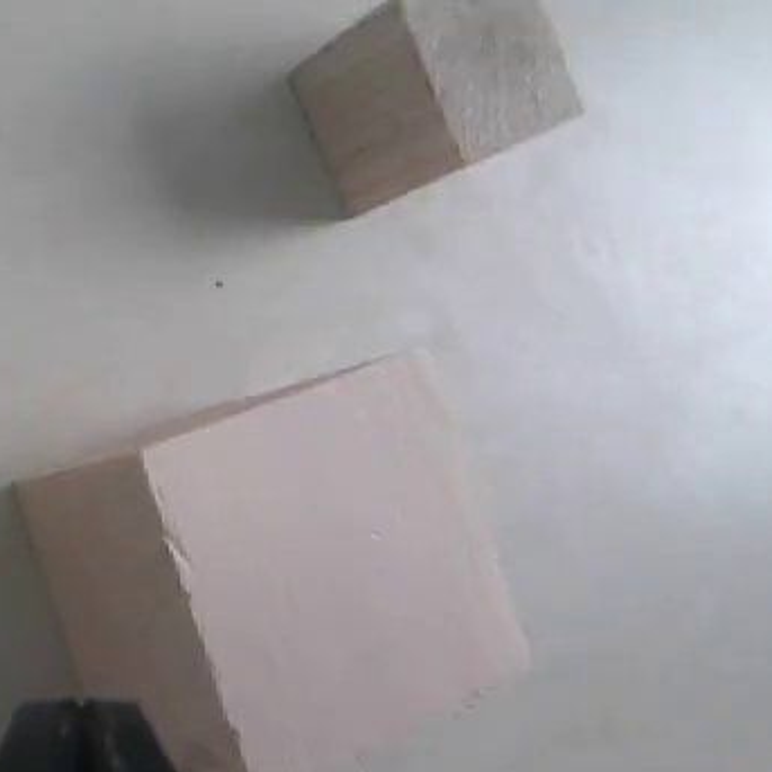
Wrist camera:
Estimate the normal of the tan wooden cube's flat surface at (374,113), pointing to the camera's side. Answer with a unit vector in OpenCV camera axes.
(-0.70, 0.37, -0.61)
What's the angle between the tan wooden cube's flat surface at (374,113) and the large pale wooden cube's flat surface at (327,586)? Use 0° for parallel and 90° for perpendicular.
90 degrees
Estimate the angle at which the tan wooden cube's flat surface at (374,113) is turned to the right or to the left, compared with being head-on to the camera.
left by 47 degrees
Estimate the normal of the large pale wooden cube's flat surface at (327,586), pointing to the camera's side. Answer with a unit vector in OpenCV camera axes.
(0.60, -0.16, -0.78)
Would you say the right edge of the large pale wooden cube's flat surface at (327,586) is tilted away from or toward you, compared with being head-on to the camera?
away
